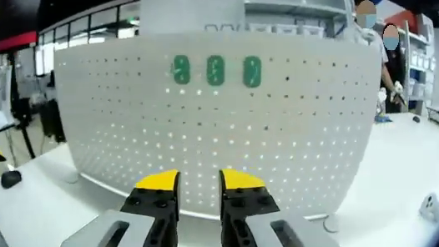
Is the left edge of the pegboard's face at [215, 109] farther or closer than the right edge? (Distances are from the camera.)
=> farther
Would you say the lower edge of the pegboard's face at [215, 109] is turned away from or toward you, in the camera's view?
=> away from me
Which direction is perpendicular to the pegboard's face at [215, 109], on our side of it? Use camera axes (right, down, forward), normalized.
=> [-0.13, 0.36, -0.92]
